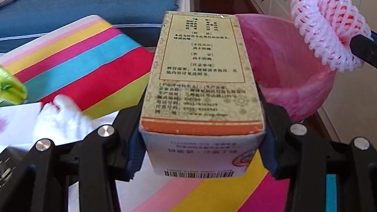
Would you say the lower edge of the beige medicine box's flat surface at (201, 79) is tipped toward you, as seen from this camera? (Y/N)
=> Y
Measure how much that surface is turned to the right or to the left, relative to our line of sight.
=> 4° to the right
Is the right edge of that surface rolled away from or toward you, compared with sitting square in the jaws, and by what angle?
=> 2° away from me
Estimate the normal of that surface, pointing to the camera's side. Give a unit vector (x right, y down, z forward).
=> x=0.01, y=-0.56, z=-0.83
